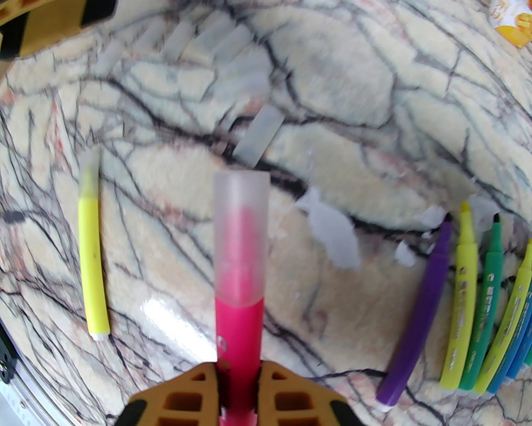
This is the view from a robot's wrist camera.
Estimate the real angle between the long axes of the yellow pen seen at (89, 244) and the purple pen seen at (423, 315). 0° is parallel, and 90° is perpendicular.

28°.

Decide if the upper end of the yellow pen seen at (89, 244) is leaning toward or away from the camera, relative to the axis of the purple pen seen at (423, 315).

Away.

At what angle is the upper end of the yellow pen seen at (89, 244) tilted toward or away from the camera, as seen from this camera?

Away by 10°.

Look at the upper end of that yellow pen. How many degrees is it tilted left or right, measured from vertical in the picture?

Left by 3°.

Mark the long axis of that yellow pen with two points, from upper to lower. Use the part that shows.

(90, 146) and (101, 340)

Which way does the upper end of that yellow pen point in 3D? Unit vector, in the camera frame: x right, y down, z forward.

(-0.16, -0.97, 0.20)

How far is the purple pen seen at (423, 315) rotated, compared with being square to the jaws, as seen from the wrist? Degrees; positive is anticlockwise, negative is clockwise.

-23

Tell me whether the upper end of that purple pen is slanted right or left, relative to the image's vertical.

Right.

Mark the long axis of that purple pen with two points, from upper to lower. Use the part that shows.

(449, 213) and (378, 410)

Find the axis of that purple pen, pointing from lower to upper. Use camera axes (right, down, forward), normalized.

(0.31, -0.94, 0.13)

